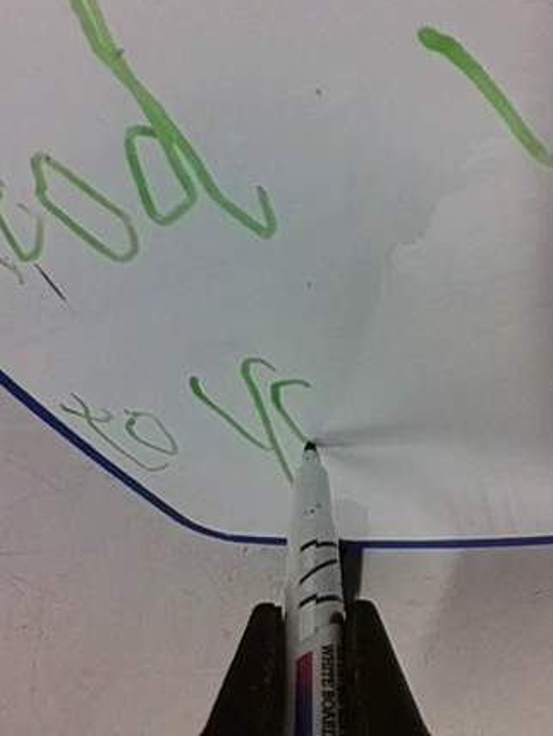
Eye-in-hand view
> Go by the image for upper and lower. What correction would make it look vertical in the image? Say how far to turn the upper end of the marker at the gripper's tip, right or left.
Turn it right by 1°
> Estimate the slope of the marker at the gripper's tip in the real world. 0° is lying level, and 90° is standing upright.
38°
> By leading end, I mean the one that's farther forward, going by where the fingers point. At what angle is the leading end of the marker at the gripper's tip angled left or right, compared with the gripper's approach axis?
Left by 1°
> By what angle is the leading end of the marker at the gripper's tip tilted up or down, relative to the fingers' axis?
Down by 9°
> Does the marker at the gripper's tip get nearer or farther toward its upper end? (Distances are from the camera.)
Farther
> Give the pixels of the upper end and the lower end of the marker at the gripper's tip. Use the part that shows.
311,443 and 315,735
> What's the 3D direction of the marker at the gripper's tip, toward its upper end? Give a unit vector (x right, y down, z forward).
[0.05, -0.37, 0.93]
